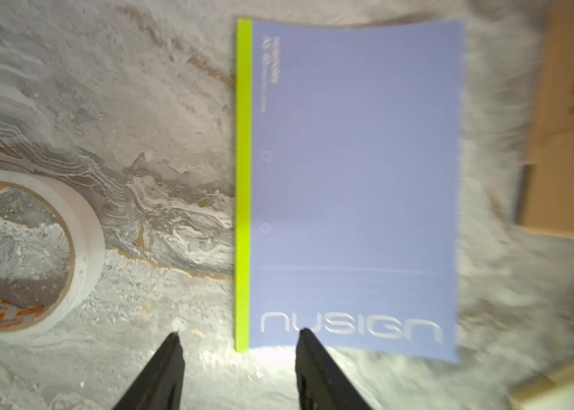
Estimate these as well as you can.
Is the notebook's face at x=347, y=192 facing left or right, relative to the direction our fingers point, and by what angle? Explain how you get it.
Normal (right, down, forward): [0.30, 0.04, -0.95]
Fingers: [-0.18, -0.44, 0.88]
Result: Right by 6 degrees
